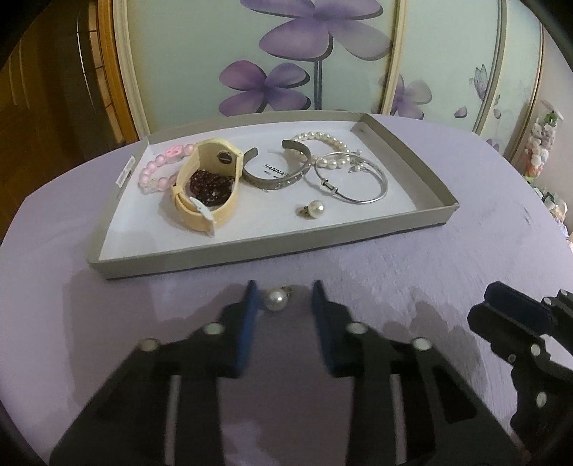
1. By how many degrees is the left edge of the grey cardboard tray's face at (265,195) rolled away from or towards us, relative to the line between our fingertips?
1 deg towards
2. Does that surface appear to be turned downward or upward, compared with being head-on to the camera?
up
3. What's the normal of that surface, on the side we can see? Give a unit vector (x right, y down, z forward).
x=0.03, y=-0.62, z=-0.79
